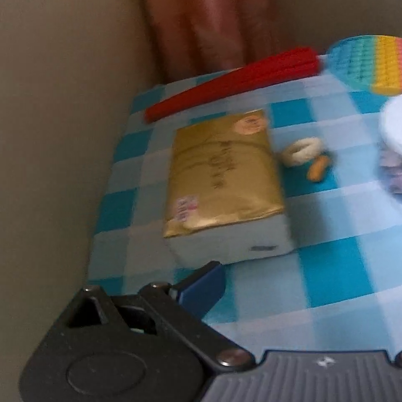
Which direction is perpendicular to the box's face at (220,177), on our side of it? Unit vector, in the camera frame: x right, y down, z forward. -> x=-0.31, y=-0.61, z=-0.73
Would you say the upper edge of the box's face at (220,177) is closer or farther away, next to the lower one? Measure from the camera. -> Farther away.
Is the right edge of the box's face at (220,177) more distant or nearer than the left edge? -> Nearer.
